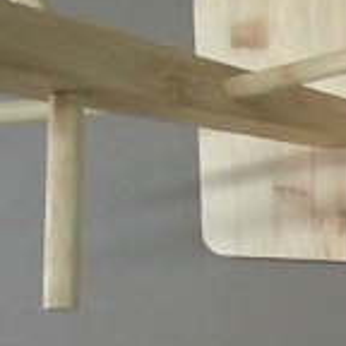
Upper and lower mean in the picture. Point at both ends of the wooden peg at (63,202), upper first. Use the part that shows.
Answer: (66,93) and (60,309)
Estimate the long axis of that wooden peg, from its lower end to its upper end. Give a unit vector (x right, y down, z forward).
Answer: (0.05, -0.92, 0.39)
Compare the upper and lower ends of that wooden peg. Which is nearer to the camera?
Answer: the lower end
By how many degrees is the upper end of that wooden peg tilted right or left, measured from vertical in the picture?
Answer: right by 2°
